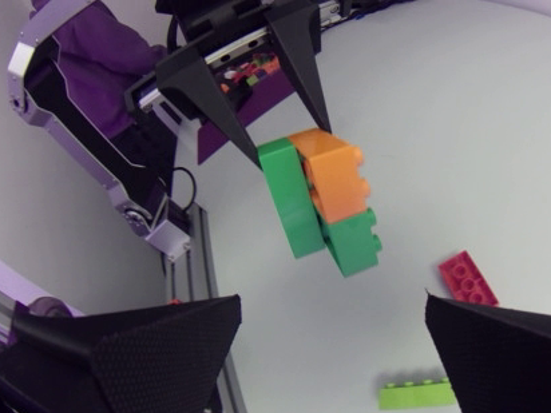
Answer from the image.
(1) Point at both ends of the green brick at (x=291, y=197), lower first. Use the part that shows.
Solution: (x=311, y=253) and (x=272, y=141)
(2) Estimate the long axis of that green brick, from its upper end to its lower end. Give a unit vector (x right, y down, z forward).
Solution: x=0.34, y=0.89, z=0.30
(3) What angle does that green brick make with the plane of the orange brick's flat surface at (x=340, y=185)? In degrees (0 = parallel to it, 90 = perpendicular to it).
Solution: 6 deg.
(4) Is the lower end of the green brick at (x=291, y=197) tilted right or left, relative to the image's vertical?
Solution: Right.
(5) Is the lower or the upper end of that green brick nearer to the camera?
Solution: Upper.
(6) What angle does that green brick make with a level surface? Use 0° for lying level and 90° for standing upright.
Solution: 61 deg.
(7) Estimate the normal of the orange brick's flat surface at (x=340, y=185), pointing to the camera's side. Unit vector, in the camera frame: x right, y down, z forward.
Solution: x=0.13, y=0.37, z=-0.92
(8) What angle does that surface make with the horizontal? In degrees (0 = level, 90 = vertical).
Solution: 75 deg.
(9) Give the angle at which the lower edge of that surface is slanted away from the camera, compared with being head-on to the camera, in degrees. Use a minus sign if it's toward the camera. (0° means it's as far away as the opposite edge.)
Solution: 19
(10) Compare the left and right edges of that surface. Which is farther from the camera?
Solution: Right.
